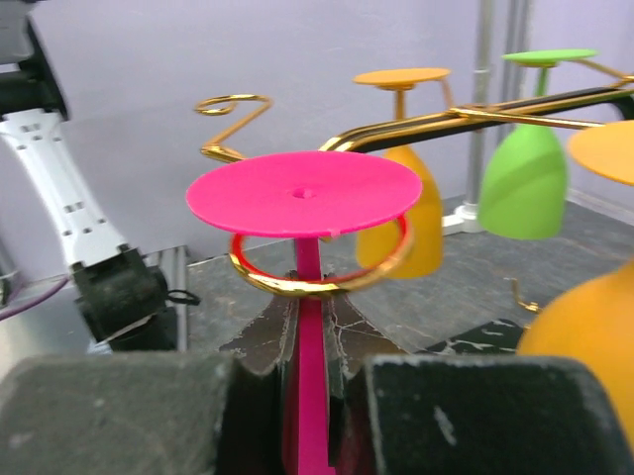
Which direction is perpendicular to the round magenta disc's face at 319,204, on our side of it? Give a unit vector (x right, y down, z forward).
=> (-0.04, -0.88, -0.47)
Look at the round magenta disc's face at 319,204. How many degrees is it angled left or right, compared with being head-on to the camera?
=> left by 5 degrees
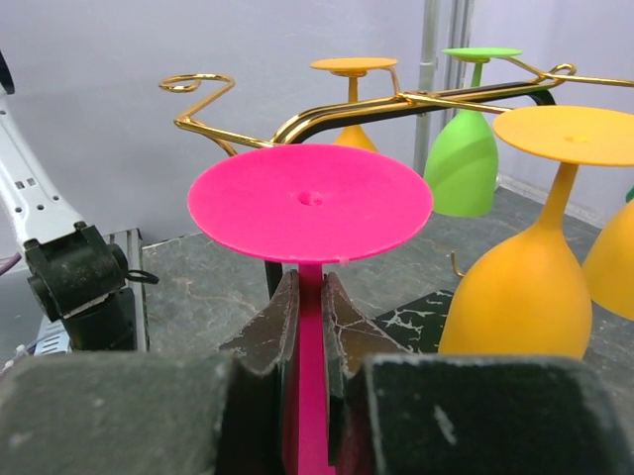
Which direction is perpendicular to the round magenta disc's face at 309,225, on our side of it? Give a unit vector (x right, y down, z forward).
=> (0.00, -0.81, -0.59)
